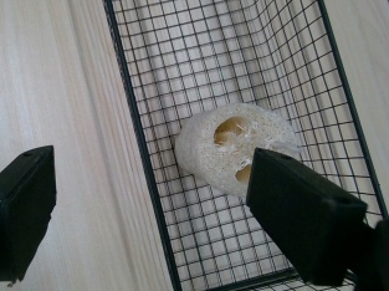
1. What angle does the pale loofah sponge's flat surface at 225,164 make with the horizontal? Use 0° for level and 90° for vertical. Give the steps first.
Normal (right, down, forward): (0.04, 0.09, -0.99)
Up: (0.25, -0.07, -0.97)
Result: 15°.
